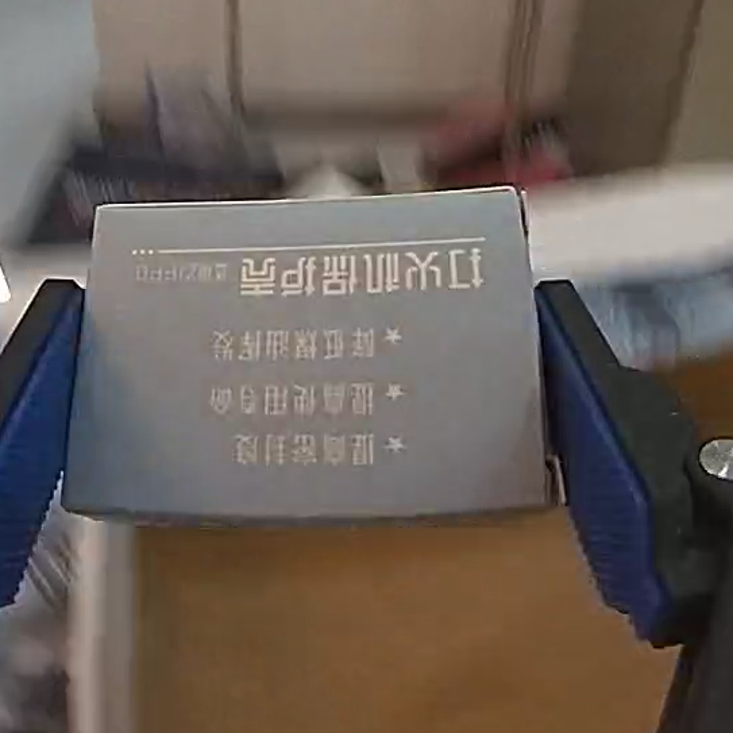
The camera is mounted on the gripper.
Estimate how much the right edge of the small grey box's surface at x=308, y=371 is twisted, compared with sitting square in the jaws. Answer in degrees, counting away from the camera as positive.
-8
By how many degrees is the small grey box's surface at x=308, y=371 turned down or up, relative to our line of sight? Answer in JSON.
{"direction": "up", "degrees": 13}
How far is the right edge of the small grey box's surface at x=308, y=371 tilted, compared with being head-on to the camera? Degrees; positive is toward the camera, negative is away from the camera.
7
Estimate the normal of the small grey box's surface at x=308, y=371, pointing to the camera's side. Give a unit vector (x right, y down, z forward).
(-0.06, -0.23, -0.97)
